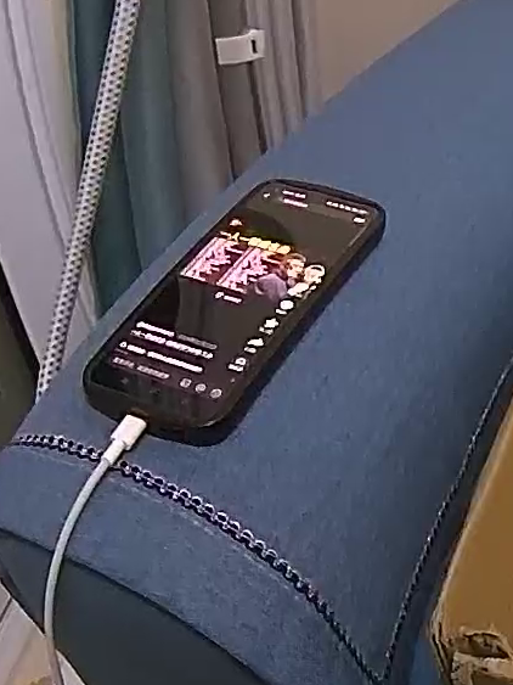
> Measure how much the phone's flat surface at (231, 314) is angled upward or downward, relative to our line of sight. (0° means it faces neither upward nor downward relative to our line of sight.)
Up by 50 deg.
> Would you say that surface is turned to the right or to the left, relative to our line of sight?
Left.
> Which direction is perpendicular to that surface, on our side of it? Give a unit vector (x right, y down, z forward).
x=-0.09, y=-0.75, z=-0.66
